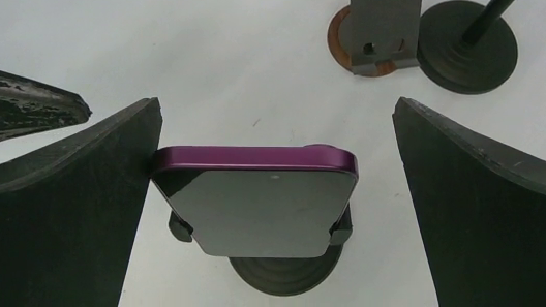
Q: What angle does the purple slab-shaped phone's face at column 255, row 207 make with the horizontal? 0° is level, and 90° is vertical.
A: 78 deg.
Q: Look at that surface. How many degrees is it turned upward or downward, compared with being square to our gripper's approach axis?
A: Downward by 3 deg.
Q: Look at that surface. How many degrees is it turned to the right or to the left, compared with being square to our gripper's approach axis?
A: To the left by 1 deg.
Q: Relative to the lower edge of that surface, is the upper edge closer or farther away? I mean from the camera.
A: Closer.
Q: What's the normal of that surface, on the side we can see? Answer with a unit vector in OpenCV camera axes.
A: (-0.02, 0.92, -0.40)
